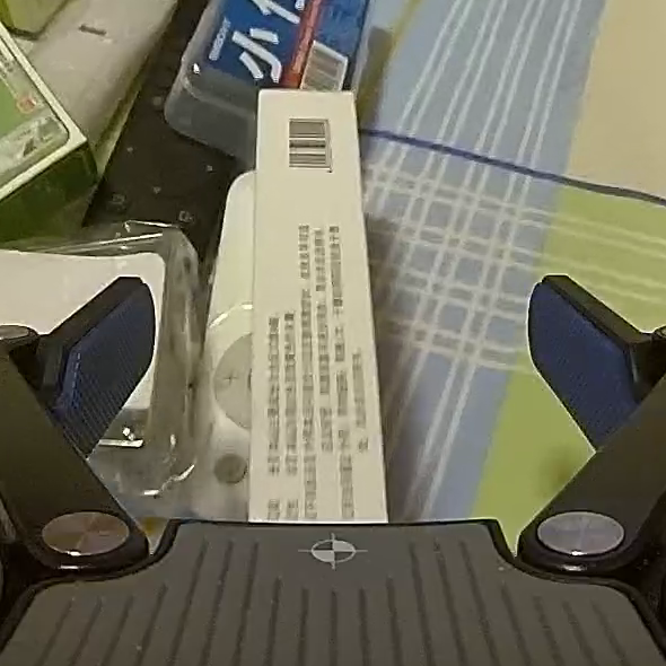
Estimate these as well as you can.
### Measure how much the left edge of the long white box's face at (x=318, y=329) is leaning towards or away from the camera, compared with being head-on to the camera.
0 degrees

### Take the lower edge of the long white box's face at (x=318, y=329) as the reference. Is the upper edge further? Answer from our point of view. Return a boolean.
true

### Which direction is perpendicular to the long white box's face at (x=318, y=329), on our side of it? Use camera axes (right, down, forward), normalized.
x=0.02, y=-0.52, z=-0.85

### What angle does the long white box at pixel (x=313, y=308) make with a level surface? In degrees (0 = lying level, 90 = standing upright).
2 degrees

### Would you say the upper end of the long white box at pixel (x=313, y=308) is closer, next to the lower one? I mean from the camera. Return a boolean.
false

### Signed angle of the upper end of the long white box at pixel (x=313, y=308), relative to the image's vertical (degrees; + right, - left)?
-3

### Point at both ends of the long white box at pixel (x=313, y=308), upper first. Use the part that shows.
(x=303, y=89) and (x=324, y=525)

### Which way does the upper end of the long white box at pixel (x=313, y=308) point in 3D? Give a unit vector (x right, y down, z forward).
x=-0.05, y=-0.85, z=0.52

